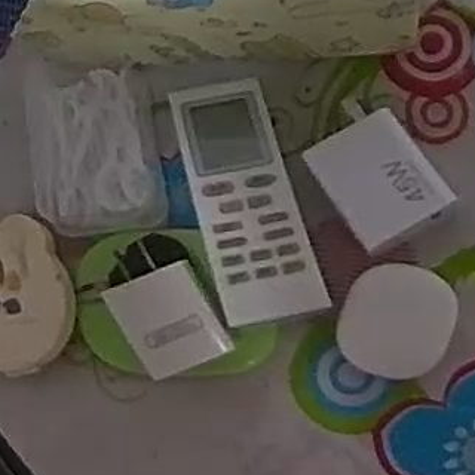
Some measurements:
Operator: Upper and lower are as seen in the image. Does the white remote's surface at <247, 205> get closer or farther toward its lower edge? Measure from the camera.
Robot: Closer
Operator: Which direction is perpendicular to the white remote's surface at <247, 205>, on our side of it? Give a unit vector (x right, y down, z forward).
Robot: (-0.12, -0.30, -0.95)
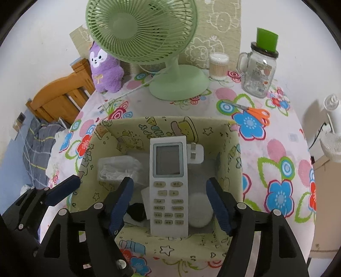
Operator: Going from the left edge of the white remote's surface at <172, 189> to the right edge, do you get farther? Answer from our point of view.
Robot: No
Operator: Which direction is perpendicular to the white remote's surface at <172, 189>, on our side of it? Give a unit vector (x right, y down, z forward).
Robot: (-0.18, -0.31, -0.93)
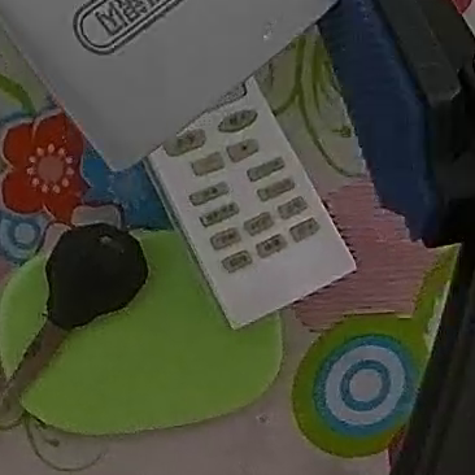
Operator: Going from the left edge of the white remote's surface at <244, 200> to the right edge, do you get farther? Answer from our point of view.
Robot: Yes
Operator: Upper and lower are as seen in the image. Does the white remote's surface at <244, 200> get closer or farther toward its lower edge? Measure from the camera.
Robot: Closer
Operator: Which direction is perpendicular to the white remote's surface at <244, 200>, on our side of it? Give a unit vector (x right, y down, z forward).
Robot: (0.21, -0.14, -0.97)
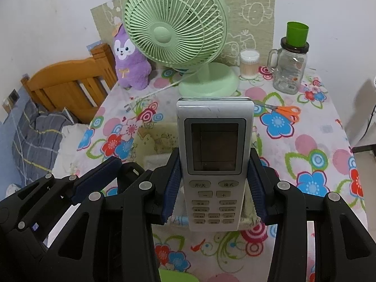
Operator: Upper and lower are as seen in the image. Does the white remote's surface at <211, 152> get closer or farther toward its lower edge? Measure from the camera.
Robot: Farther
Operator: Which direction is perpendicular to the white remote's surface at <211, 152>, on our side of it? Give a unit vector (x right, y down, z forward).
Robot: (-0.13, 0.46, -0.88)
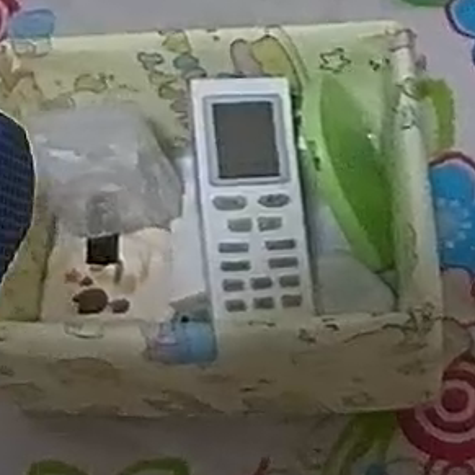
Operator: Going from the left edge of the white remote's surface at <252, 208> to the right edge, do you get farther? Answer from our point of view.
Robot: Yes
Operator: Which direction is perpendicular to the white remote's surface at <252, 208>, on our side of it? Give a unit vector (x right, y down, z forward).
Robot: (0.16, -0.12, -0.98)
